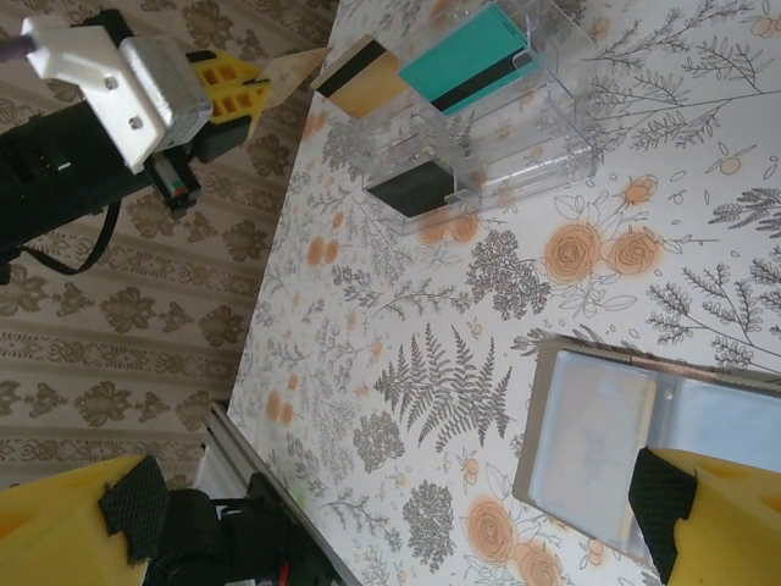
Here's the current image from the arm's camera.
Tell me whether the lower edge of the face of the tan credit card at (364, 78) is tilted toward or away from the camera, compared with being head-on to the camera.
away
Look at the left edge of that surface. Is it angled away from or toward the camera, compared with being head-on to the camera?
away
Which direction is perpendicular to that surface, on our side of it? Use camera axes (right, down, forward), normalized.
(-0.27, 0.88, -0.39)
